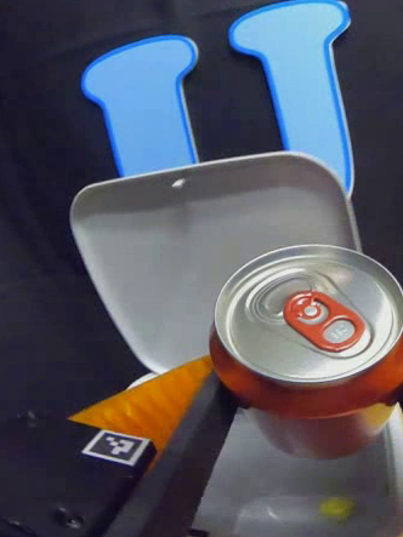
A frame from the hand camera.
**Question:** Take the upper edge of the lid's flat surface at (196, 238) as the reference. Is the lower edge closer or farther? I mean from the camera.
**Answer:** Farther.

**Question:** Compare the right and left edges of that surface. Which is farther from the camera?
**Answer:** The left edge.

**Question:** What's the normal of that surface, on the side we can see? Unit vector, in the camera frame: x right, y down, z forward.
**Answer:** [-0.30, 0.50, -0.81]

